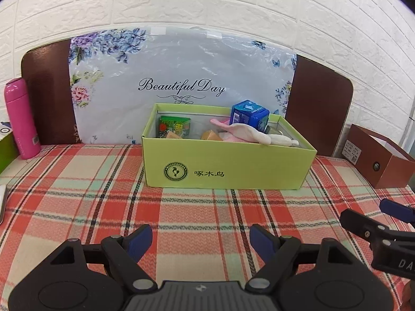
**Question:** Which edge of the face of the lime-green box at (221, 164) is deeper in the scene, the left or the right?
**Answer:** the right edge

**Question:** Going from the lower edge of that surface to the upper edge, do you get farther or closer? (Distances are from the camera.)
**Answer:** closer

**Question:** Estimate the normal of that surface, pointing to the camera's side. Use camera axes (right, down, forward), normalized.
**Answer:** [0.11, 0.56, -0.82]

